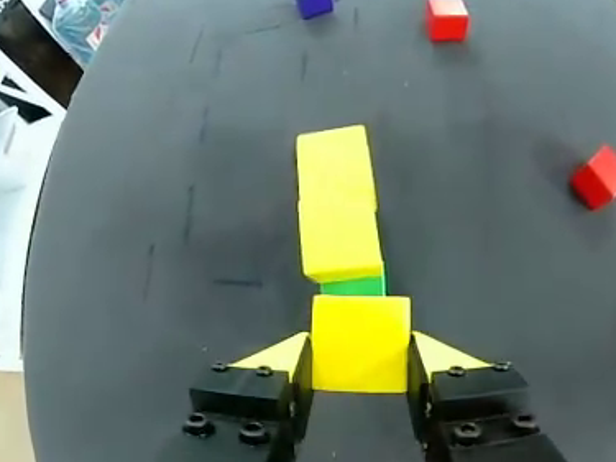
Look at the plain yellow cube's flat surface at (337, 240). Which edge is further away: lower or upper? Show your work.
Normal (right, down, forward): (-0.21, -0.27, -0.94)
Result: the upper edge
